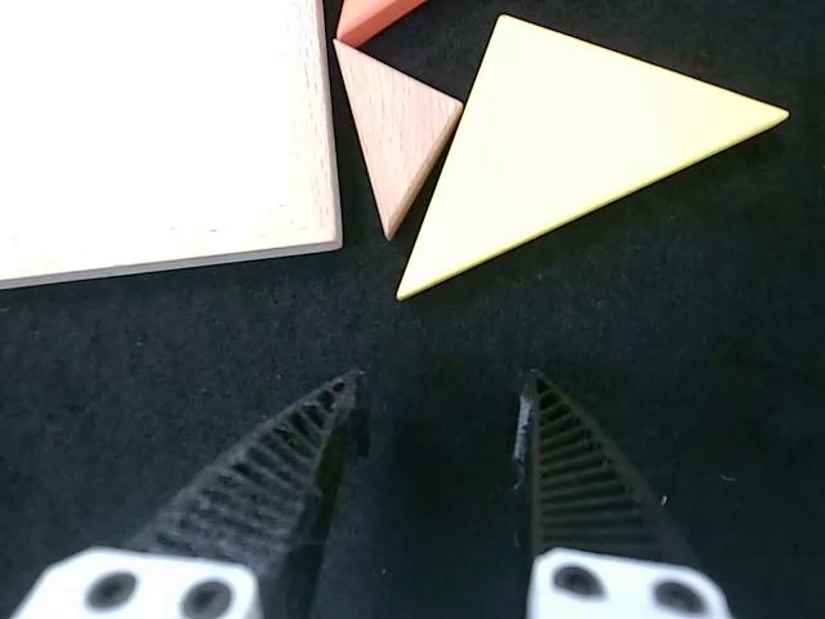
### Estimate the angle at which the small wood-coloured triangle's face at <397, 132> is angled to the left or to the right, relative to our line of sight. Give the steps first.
Normal (right, down, forward): (-0.02, -0.05, -1.00)
Result: 3° to the left

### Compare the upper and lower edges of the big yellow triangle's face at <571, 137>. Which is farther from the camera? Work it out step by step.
Normal (right, down, forward): (-0.04, -0.12, -0.99)
Result: the upper edge

